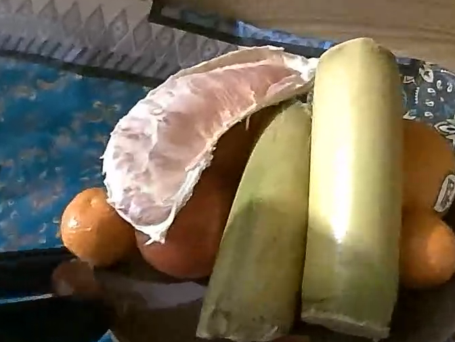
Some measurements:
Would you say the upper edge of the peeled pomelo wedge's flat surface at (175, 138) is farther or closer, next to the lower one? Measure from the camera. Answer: farther
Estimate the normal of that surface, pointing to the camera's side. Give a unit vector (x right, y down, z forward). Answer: x=0.00, y=-0.40, z=-0.92
